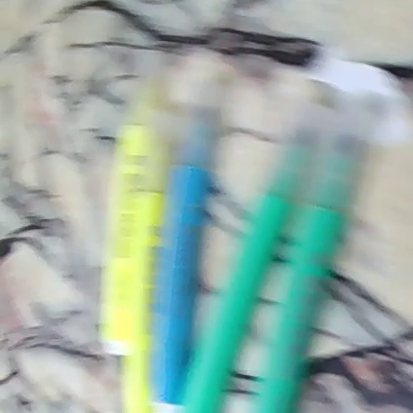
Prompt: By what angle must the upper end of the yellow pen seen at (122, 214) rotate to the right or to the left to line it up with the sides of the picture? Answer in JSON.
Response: {"turn": "left", "degrees": 8}

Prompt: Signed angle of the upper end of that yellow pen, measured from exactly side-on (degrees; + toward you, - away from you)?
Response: -7

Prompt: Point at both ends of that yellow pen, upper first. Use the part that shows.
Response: (148, 76) and (111, 353)

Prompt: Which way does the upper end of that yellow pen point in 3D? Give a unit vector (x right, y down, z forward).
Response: [0.13, -0.98, 0.15]

